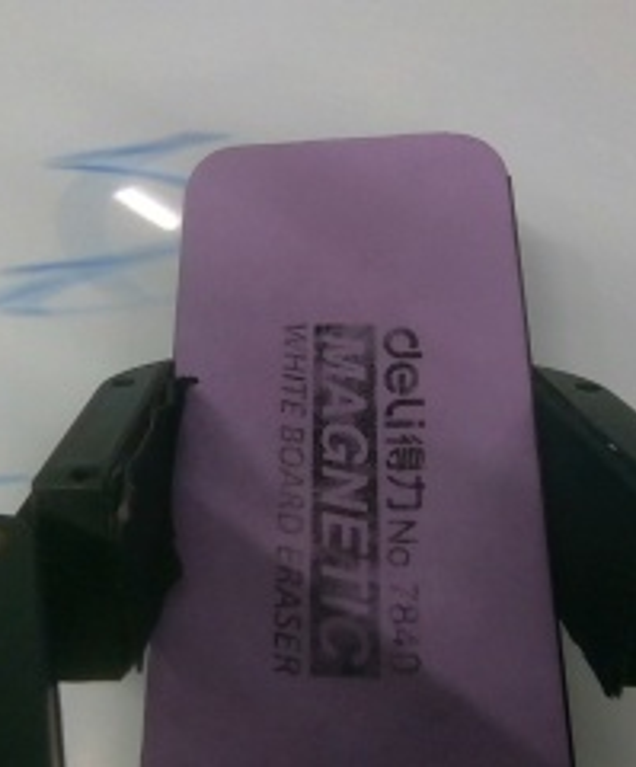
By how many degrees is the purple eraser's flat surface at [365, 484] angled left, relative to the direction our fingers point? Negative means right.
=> 7
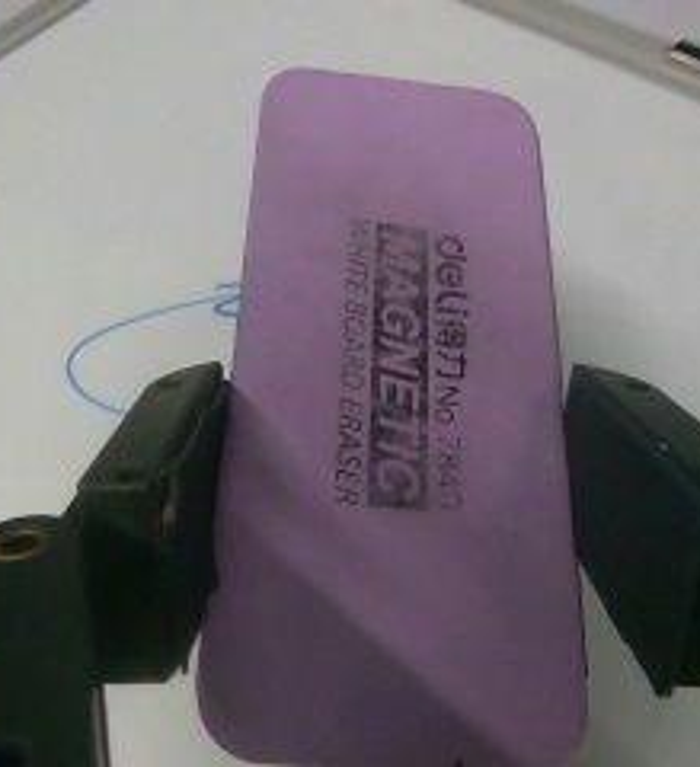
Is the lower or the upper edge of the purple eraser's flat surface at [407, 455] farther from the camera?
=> upper
